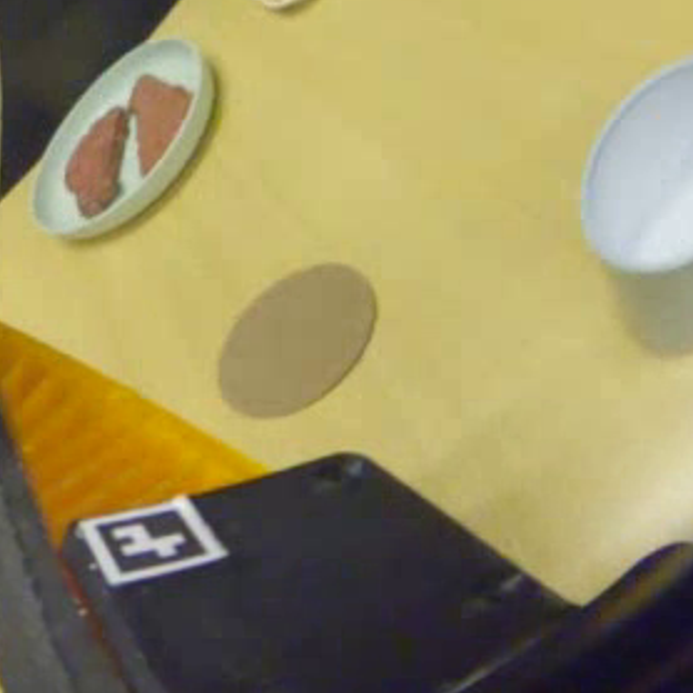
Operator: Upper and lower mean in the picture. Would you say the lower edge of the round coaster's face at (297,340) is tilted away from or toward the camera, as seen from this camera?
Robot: toward
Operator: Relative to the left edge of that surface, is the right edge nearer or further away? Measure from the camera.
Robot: nearer
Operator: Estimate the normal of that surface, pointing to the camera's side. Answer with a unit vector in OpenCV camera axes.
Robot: [-0.50, -0.38, -0.78]
